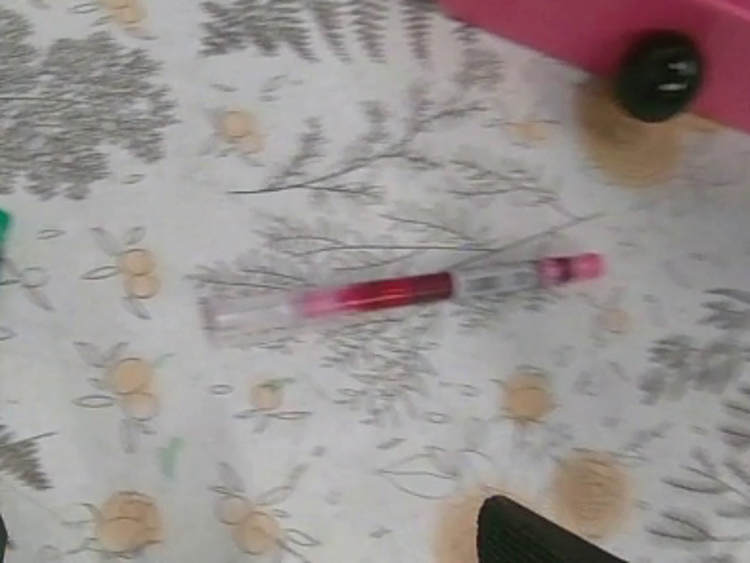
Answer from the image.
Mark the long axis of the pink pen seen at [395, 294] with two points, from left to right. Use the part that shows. [204, 320] and [604, 265]
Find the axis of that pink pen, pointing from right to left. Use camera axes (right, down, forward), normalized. x=-0.88, y=0.11, z=-0.45
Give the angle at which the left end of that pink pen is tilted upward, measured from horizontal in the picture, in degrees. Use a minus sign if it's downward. -8
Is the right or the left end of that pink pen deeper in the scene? The right end
